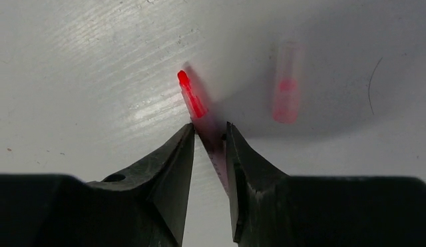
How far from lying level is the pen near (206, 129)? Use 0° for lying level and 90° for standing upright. 1 deg
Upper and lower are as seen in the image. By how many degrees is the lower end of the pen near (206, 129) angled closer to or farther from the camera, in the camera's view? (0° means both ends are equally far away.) farther by 30 deg
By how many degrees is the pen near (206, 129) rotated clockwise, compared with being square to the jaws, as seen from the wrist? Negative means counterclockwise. -21
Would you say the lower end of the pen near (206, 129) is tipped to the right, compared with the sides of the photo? yes
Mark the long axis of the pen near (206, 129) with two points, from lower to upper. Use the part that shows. (232, 191) and (181, 70)
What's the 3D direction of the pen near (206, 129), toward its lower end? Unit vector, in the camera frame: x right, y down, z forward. x=0.33, y=0.83, z=0.46
